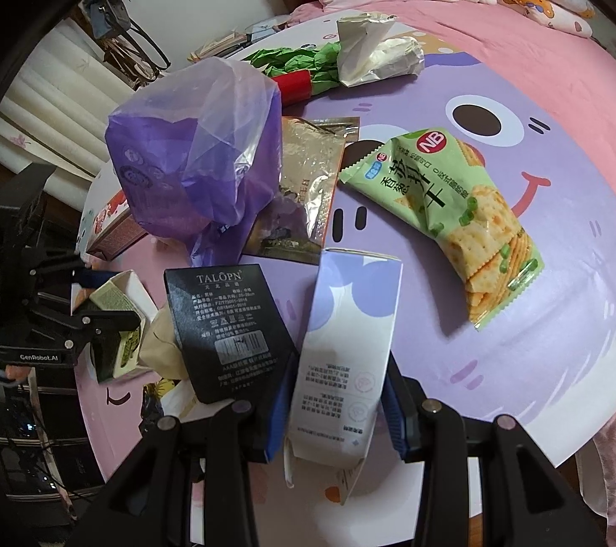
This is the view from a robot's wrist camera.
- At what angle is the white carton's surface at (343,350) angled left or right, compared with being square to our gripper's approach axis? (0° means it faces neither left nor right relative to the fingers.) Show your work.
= Normal (right, down, forward): x=-0.26, y=-0.27, z=-0.93
Fingers: x=0.10, y=-0.19, z=0.98
Result: left by 11°
